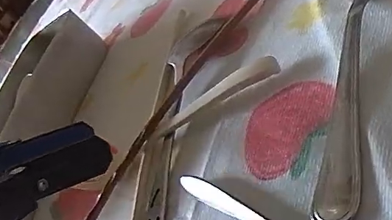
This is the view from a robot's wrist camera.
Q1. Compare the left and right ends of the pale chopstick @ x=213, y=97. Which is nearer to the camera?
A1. Right

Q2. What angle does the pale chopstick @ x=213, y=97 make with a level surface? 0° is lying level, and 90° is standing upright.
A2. 3 degrees

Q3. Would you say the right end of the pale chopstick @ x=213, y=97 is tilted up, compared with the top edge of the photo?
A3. Yes

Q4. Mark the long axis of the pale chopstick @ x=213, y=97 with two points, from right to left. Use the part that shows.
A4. x=275, y=58 and x=153, y=138

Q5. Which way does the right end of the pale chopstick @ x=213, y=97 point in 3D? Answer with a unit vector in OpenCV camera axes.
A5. (0.72, -0.46, -0.53)

